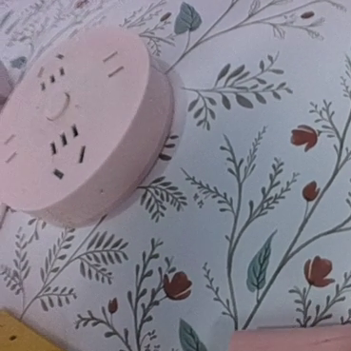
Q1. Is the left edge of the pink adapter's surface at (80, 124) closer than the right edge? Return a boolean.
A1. false

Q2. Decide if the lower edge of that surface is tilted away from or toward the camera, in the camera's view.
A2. toward

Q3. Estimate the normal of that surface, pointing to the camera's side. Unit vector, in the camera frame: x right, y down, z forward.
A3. x=-0.38, y=-0.37, z=-0.85

